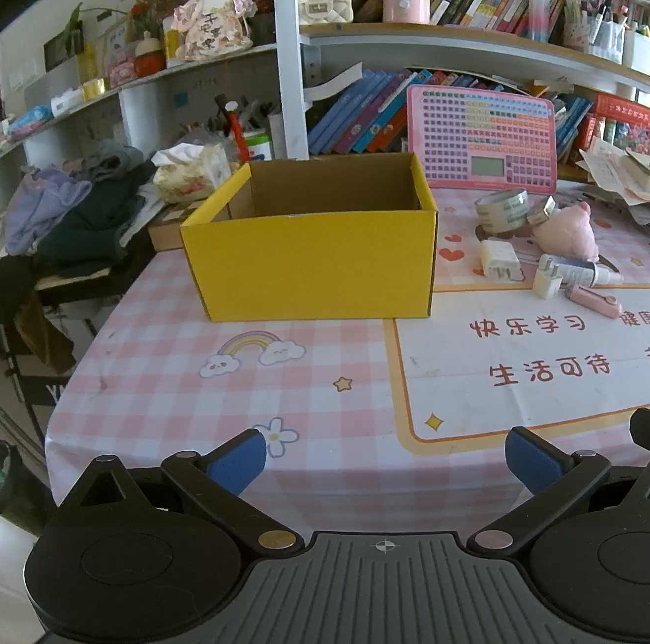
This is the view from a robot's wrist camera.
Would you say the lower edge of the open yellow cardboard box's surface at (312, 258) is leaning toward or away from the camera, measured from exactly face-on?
away from the camera
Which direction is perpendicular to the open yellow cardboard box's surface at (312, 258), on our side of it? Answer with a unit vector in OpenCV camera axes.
[-0.08, 0.65, -0.76]
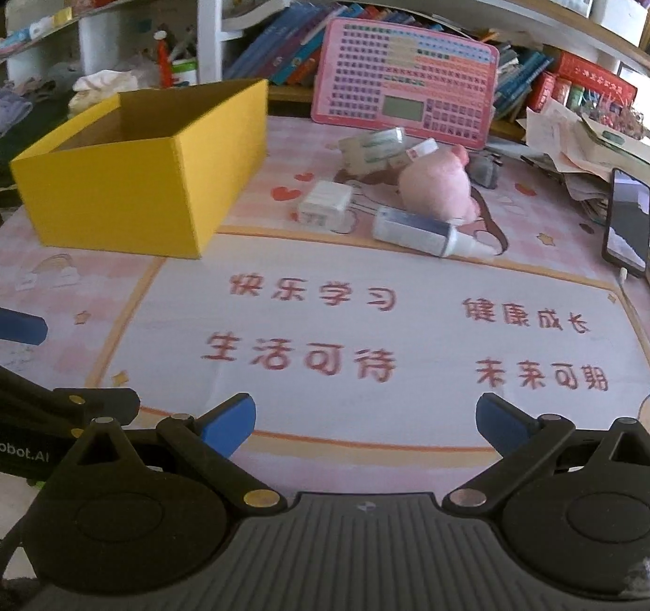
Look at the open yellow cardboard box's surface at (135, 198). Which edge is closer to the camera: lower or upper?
the upper edge
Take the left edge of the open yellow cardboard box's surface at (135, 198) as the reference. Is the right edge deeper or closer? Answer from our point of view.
closer
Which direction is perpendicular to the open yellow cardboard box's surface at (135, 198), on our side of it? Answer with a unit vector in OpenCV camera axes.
[-0.14, 0.74, -0.66]
